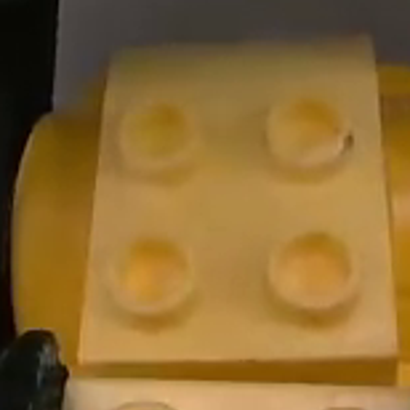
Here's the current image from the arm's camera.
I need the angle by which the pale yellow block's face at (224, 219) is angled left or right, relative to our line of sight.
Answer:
4 degrees left
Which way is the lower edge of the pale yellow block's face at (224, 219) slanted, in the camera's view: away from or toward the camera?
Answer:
Toward
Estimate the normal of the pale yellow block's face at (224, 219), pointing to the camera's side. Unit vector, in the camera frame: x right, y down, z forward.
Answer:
[-0.08, -0.45, -0.89]
